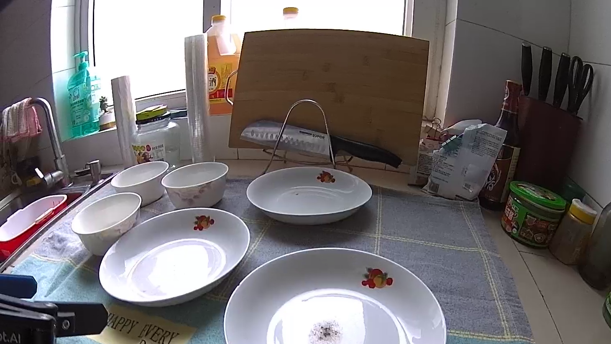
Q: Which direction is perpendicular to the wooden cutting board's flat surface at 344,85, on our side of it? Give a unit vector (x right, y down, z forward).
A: (-0.22, 0.00, -0.98)
